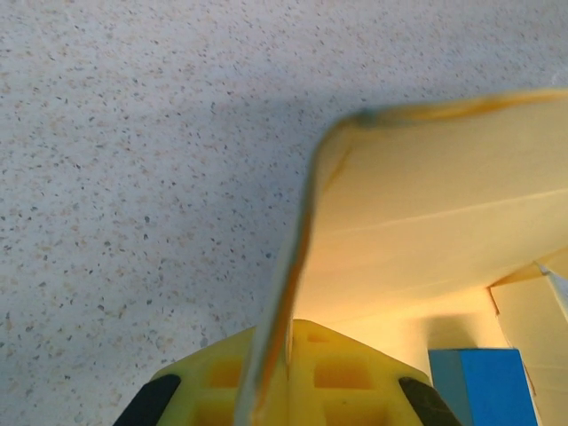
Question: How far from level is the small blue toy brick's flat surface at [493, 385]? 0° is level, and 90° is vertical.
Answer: 7°.

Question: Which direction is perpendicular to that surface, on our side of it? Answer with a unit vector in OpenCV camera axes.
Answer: (0.00, -0.44, -0.90)

